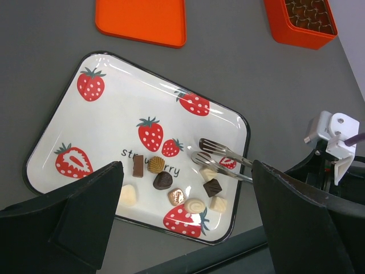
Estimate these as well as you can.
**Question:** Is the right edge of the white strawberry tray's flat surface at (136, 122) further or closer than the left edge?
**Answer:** further

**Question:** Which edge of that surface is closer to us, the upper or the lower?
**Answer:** lower

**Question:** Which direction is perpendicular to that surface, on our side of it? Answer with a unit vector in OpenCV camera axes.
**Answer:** [0.34, -0.25, -0.90]

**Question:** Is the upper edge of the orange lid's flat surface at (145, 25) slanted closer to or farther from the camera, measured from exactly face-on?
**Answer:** farther

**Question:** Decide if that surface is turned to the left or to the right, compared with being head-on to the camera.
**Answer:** right

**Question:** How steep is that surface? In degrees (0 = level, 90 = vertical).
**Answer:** 0 degrees

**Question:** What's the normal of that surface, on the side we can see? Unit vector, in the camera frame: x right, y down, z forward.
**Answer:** [0.34, -0.26, -0.90]

